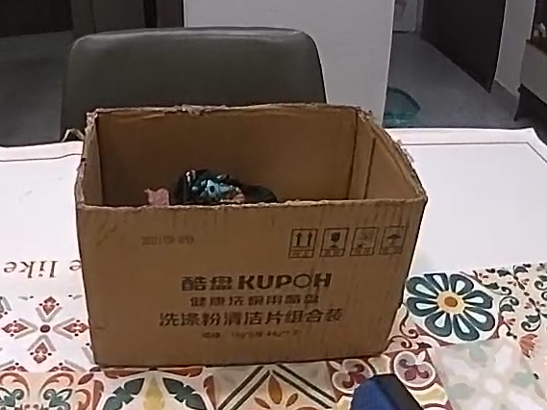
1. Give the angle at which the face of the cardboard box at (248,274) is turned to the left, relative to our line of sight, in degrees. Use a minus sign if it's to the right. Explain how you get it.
Normal (right, down, forward): [0.16, 0.56, -0.81]
Result: -9
